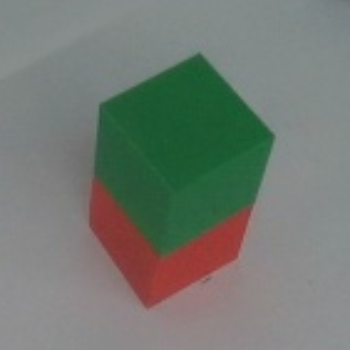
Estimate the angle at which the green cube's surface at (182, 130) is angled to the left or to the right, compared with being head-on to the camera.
right by 5°

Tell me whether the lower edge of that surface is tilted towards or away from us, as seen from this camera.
towards

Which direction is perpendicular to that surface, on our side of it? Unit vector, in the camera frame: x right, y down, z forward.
(0.07, -0.46, -0.88)

